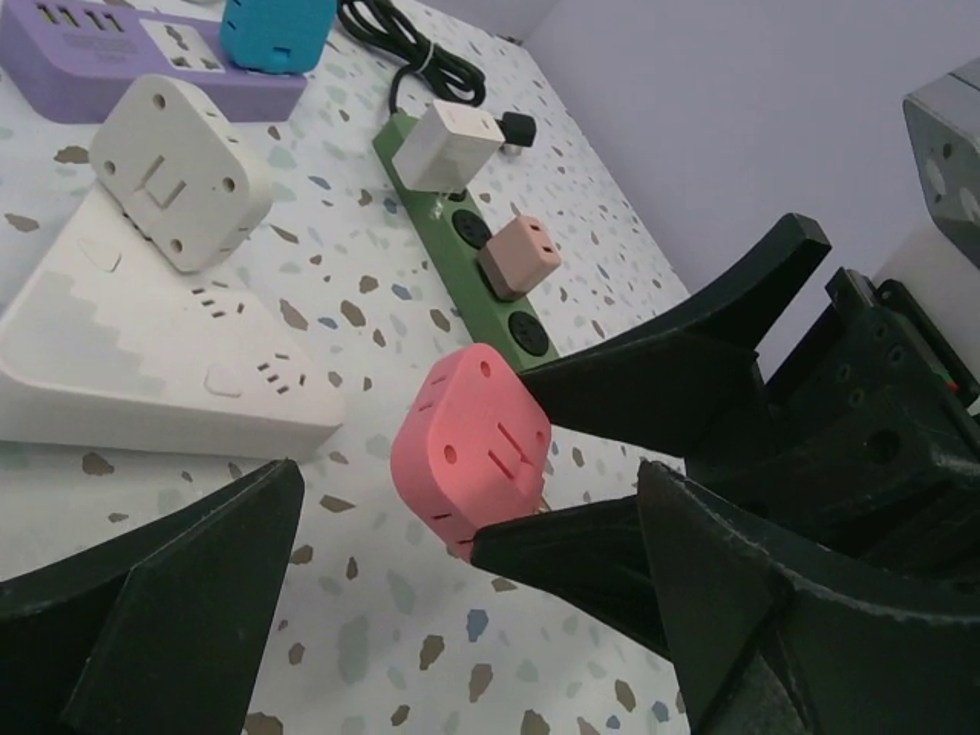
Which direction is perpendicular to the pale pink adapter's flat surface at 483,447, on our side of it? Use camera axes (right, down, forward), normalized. (0.77, -0.32, -0.55)
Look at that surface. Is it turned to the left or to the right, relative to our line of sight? To the right.
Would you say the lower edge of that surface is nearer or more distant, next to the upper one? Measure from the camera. Nearer.
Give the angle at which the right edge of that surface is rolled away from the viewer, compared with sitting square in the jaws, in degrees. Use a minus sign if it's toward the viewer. 51
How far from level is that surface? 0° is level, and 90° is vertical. 13 deg.
